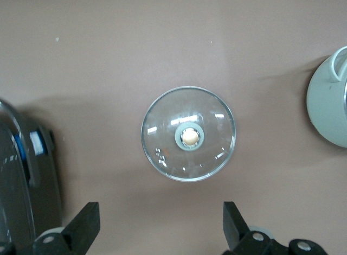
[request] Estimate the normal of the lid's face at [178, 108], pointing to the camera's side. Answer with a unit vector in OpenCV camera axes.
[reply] x=0.01, y=0.06, z=-1.00
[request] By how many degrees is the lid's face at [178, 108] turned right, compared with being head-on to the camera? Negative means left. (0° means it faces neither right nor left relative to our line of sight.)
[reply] 2
